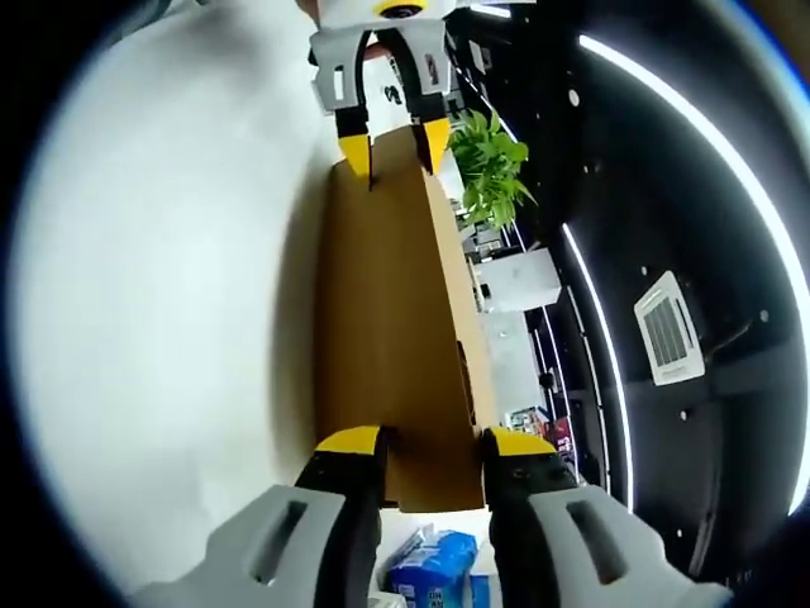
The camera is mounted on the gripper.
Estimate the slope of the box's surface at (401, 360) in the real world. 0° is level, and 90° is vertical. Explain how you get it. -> Normal (right, down, forward): (-0.46, -0.34, -0.82)
Up: (0.91, -0.25, -0.33)
Result: 86°.
